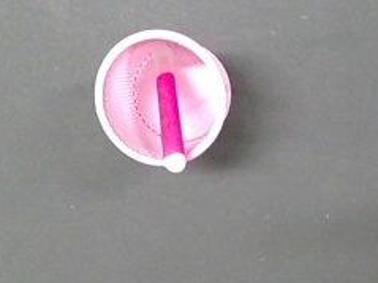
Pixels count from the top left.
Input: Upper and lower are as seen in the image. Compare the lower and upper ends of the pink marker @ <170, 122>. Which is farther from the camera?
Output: Upper.
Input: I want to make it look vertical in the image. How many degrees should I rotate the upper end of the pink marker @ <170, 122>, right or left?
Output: Turn it 6° right.
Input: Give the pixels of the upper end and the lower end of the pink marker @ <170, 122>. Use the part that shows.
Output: <164, 72> and <175, 172>
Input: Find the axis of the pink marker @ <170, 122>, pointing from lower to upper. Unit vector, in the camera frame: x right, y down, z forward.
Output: [-0.08, -0.69, 0.72]
